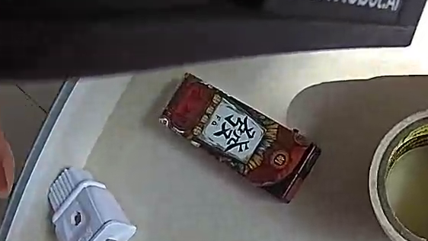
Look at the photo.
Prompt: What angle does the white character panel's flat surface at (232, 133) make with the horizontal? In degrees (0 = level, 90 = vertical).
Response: 2 degrees

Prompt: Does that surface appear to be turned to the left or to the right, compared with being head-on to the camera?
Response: left

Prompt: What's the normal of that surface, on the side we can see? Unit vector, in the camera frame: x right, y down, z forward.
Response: [-0.42, -0.30, -0.86]

